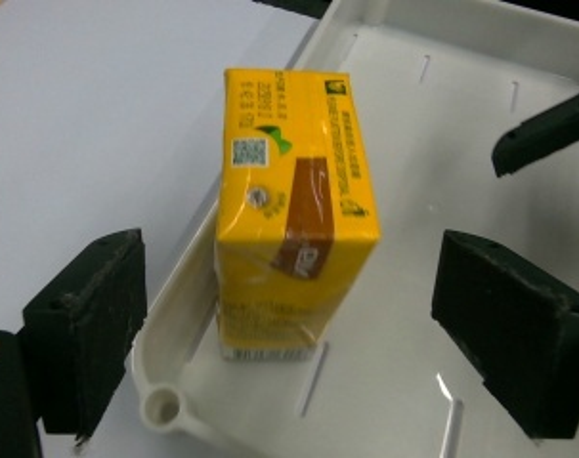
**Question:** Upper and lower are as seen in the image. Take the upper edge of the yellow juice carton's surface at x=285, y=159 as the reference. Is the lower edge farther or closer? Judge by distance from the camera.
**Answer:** Closer.

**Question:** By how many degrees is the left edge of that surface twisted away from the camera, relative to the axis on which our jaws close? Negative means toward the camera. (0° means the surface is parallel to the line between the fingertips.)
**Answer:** -2

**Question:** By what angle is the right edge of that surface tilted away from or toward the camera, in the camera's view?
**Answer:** Away from the camera by 8 deg.

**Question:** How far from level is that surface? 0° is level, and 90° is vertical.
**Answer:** 0 deg.

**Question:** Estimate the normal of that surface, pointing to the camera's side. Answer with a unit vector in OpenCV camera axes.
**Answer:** [0.12, -0.49, -0.87]

